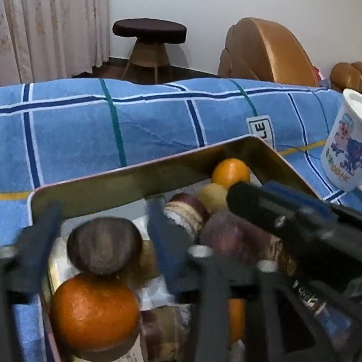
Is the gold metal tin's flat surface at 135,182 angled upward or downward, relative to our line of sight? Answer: Down
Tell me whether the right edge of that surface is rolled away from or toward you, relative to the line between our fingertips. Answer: Away
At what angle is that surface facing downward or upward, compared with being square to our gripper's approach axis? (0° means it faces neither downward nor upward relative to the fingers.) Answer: 27 deg down
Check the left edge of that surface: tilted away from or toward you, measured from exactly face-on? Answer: Toward
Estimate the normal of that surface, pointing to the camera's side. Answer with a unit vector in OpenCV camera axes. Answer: [0.49, 0.73, -0.47]
